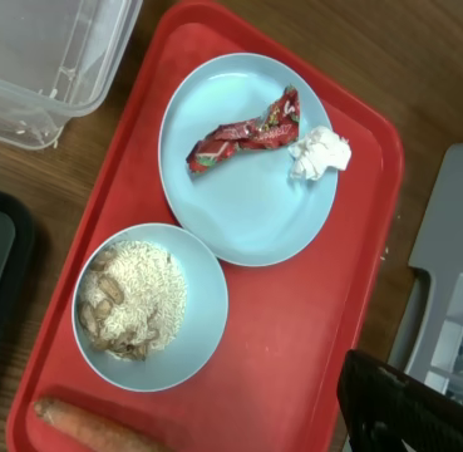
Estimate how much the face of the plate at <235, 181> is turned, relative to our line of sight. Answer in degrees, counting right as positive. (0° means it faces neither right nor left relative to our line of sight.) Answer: 34
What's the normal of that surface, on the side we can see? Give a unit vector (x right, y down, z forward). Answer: (0.55, 0.00, -0.84)
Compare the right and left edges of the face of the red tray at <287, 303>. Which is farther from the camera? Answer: The right edge.
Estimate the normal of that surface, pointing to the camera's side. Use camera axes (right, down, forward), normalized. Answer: (0.55, -0.01, -0.84)
